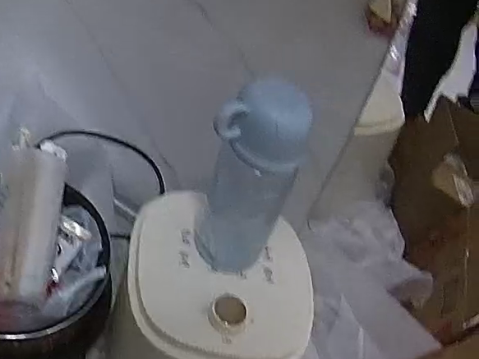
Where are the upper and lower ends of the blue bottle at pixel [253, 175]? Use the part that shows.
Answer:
[280, 77] and [220, 272]
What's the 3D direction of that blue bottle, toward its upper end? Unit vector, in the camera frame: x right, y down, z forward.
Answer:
(0.24, -0.69, -0.68)
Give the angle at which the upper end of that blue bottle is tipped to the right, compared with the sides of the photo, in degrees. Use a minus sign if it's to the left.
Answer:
17
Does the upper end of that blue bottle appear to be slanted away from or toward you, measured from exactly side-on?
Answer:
toward
